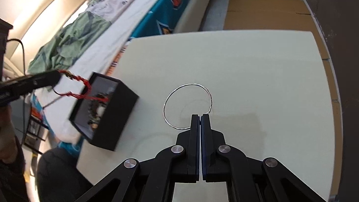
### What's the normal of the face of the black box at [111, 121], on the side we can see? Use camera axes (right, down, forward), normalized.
[0.86, 0.22, -0.46]

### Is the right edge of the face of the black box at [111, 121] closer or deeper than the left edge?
deeper

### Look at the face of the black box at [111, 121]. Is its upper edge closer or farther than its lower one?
closer

